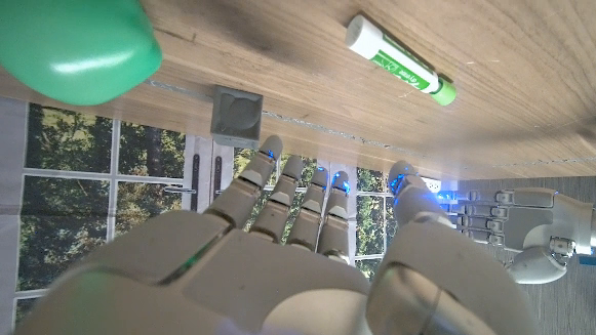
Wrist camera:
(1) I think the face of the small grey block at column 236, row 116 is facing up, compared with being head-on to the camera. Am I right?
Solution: Yep.
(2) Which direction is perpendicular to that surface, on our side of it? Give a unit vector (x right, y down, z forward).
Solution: x=0.25, y=-0.18, z=-0.95
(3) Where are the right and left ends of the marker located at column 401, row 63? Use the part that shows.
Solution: column 454, row 98 and column 347, row 27
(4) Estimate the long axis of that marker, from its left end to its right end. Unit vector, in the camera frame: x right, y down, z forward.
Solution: x=0.88, y=0.13, z=0.46
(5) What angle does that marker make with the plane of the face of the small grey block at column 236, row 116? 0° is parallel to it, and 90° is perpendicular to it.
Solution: 14°.
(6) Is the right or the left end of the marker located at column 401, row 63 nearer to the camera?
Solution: Left.
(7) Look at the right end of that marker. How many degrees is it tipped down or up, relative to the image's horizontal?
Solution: 34° down.
